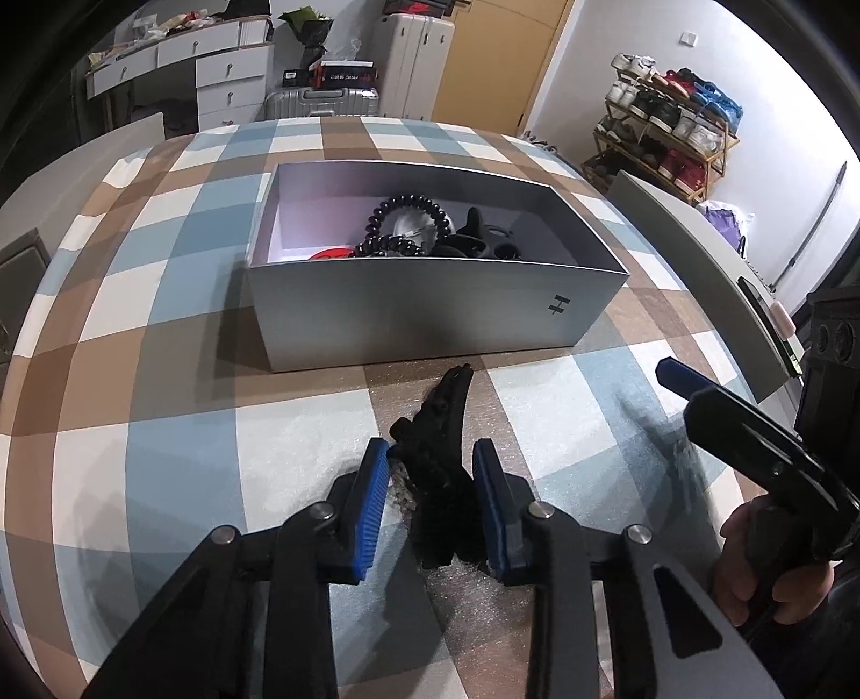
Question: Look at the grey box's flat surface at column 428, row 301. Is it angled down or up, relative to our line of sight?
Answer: Down

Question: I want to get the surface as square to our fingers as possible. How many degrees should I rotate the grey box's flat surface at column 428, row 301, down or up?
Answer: Turn it up by 43 degrees

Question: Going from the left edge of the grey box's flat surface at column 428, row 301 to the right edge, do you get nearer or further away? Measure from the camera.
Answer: Further away

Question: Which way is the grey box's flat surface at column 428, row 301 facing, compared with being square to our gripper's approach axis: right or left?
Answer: Right

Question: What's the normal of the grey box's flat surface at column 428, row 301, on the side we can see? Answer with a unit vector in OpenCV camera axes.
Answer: x=0.25, y=0.80, z=-0.55

